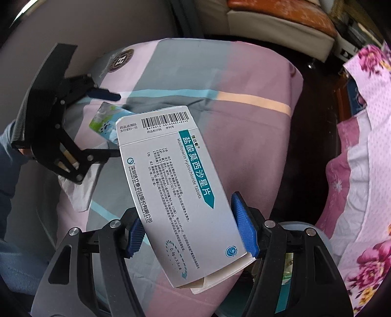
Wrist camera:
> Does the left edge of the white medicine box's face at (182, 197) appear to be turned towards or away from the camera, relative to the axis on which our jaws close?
Towards the camera.
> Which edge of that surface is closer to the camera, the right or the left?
The left edge.
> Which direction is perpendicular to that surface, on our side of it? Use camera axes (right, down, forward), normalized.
[0.24, -0.33, -0.91]
